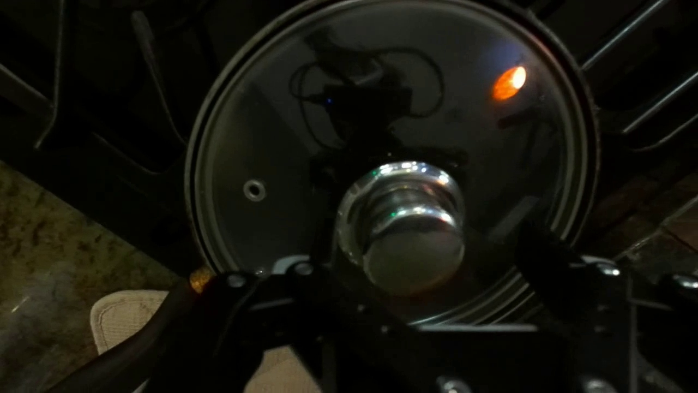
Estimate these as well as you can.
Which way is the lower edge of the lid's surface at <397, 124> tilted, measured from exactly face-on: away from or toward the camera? away
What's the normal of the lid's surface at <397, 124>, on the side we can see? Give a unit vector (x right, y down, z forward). [0.05, 0.45, -0.89]
